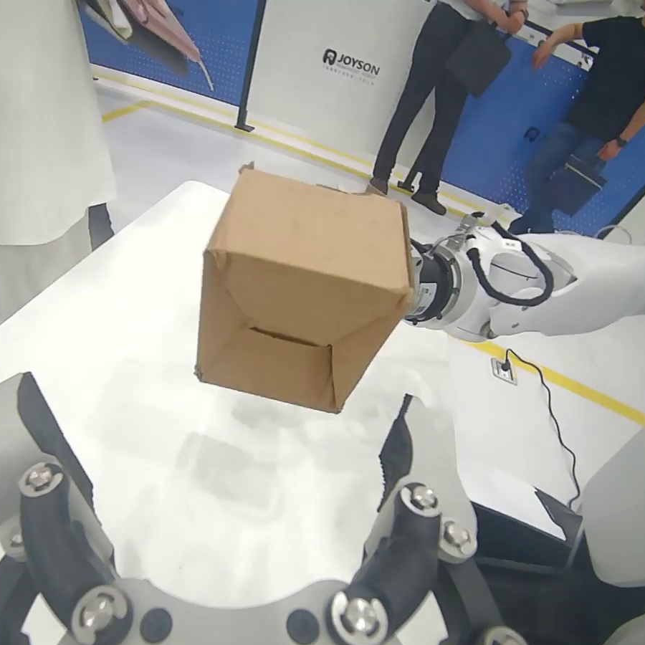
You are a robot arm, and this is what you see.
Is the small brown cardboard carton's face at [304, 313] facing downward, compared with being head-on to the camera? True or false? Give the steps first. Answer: Normal (right, down, forward): (-0.04, 0.67, -0.74)
Result: true
